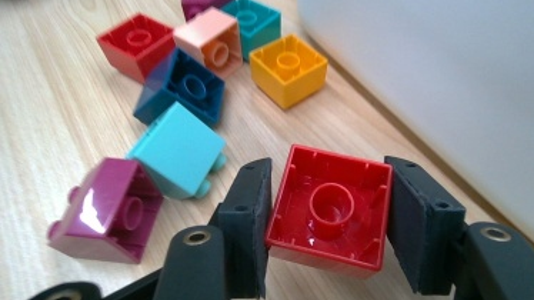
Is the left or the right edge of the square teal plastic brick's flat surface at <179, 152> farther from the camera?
The right edge
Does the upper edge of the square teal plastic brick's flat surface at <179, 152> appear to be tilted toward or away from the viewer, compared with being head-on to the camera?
Away from the viewer
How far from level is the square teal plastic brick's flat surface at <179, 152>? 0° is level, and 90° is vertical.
43 deg
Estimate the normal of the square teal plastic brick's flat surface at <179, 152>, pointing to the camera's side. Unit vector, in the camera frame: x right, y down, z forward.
[0.60, -0.21, -0.77]
